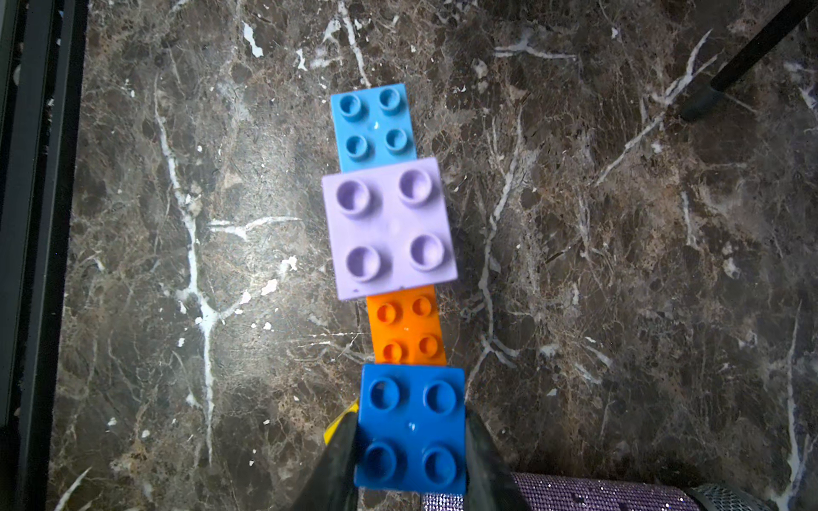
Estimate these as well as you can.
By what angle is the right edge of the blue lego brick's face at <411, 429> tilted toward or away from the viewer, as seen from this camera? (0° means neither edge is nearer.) 1 degree away from the viewer
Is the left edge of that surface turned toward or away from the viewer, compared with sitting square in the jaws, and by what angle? 0 degrees
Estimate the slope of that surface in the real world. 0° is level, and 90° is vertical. 12 degrees
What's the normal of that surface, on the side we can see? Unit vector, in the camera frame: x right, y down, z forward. (0.01, -0.30, -0.95)
